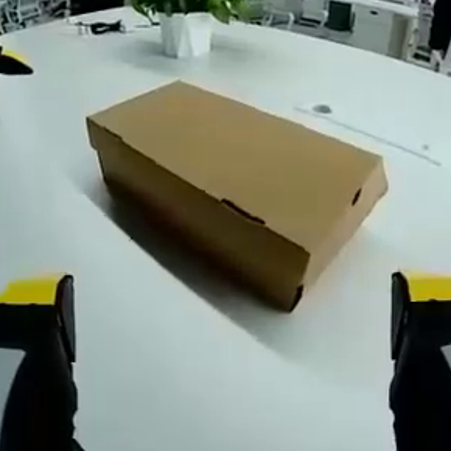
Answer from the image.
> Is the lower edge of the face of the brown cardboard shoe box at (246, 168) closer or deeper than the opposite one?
closer
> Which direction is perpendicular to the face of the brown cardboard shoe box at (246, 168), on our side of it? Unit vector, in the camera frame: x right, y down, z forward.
(0.00, -0.68, -0.73)
